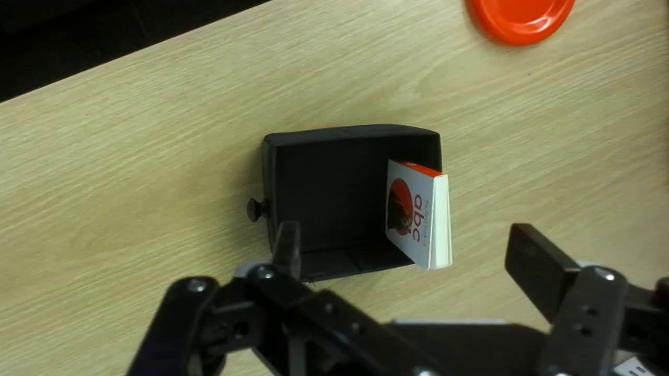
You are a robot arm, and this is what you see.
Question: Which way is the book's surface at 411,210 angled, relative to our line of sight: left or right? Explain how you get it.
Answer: Normal (right, down, forward): (-0.97, 0.07, -0.25)
Result: left

